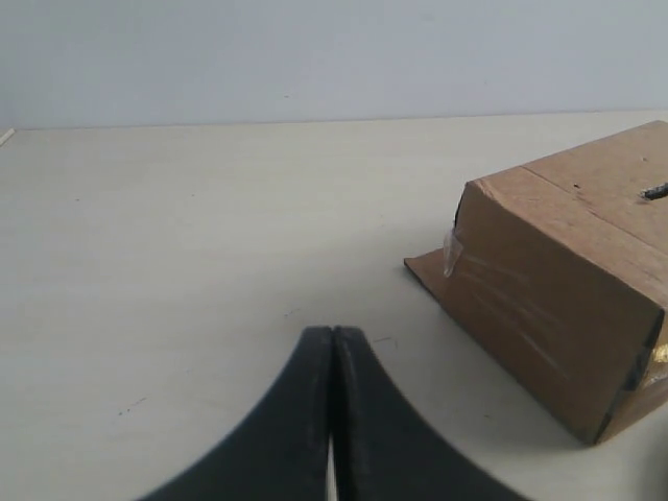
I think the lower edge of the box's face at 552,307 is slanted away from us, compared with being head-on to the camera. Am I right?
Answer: yes
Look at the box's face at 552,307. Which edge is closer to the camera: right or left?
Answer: the right edge
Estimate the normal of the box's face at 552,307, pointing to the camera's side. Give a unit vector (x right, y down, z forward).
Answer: [-0.88, 0.24, -0.41]
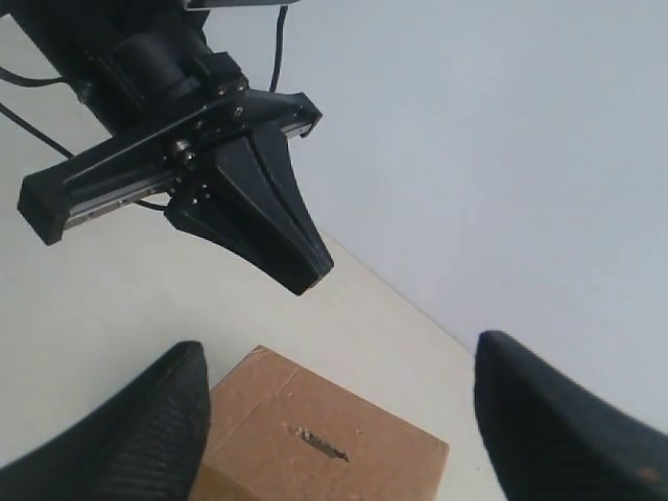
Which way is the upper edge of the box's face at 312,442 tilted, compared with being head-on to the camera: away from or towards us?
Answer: away from us
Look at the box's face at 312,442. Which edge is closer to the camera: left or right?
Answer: the left edge
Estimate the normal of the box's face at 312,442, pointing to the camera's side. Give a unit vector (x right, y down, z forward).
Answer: [0.24, -0.86, -0.45]
